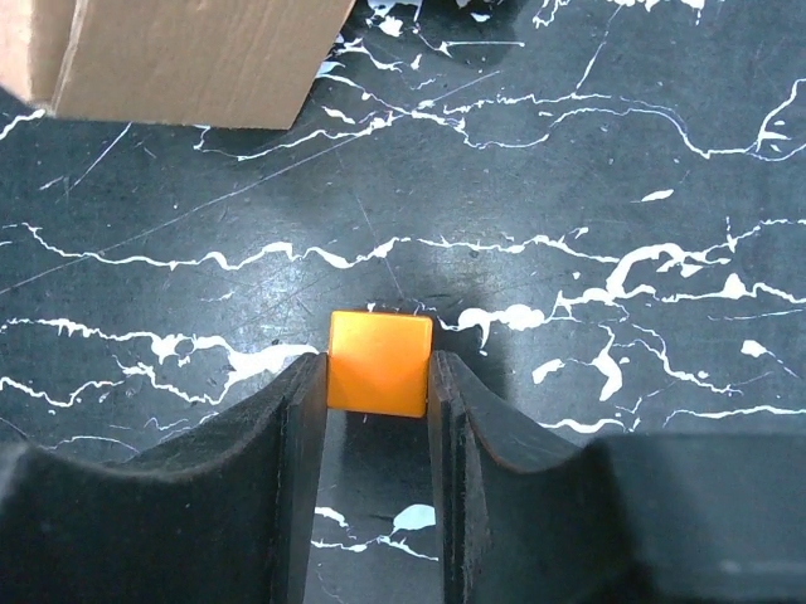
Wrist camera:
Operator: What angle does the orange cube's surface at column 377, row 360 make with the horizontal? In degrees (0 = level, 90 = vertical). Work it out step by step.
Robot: Normal (right, down, forward): x=0.00, y=-0.03, z=-1.00
Up: x=-0.06, y=-0.02, z=-1.00
Result: 4°.
